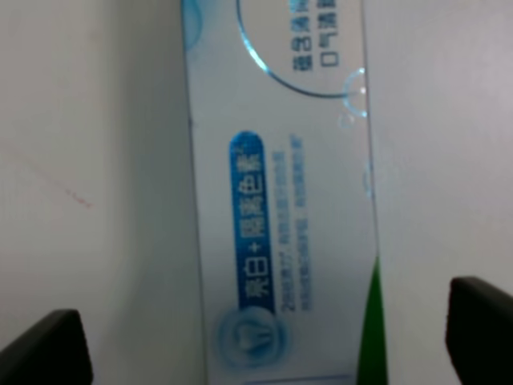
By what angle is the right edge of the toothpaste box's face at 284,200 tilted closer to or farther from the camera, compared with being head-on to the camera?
4 degrees farther.
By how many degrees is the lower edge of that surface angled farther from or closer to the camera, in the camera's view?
3 degrees farther.
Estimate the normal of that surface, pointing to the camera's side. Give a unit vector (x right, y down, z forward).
[0.01, 0.03, -1.00]
